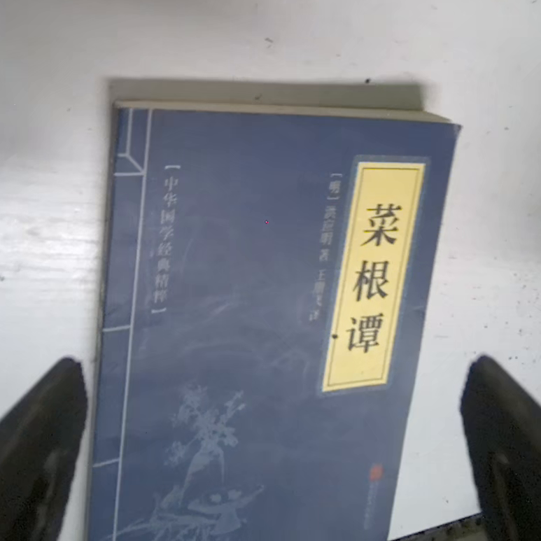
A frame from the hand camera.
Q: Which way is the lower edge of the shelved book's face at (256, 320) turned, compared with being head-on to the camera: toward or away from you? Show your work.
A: Normal (right, down, forward): x=0.36, y=0.49, z=-0.79
Result: Away.
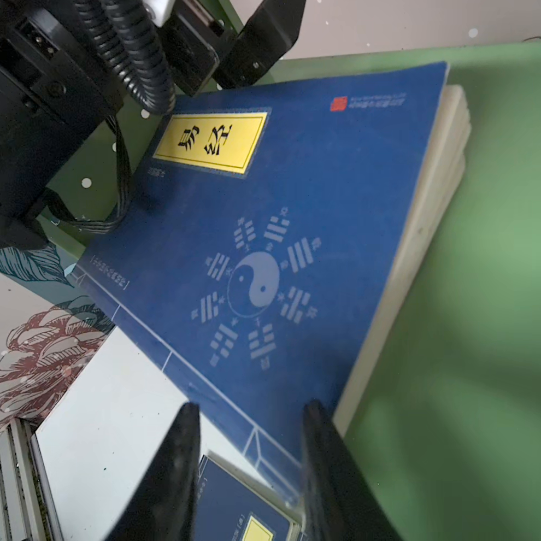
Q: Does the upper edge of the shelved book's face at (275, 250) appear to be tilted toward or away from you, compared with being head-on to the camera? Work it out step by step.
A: Normal (right, down, forward): x=-0.56, y=-0.32, z=-0.76
Result: Away.
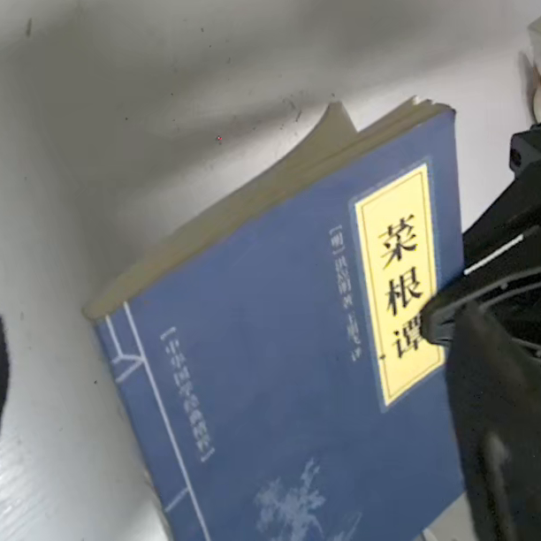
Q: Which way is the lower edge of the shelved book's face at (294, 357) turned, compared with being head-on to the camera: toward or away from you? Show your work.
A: Normal (right, down, forward): x=0.54, y=0.49, z=-0.69
Result: Away.
